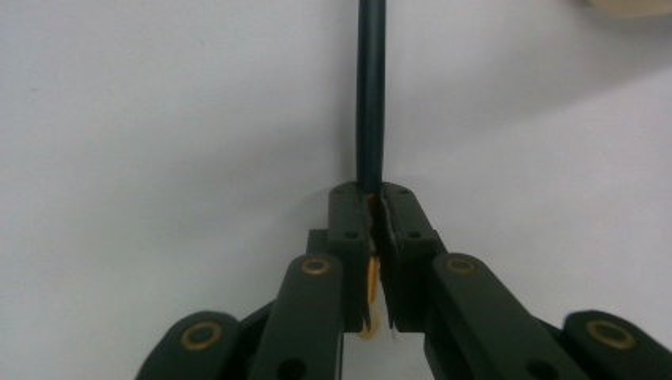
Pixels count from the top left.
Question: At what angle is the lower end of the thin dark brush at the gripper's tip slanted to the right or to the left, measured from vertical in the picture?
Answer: 2° to the left.

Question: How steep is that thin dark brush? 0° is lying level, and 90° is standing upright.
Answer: 3°.

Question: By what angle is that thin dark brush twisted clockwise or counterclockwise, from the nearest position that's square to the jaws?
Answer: 1° clockwise.

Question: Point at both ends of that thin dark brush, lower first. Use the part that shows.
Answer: x=367, y=192 and x=373, y=0

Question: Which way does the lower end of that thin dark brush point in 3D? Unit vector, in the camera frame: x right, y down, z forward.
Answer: [-0.01, 0.97, 0.25]

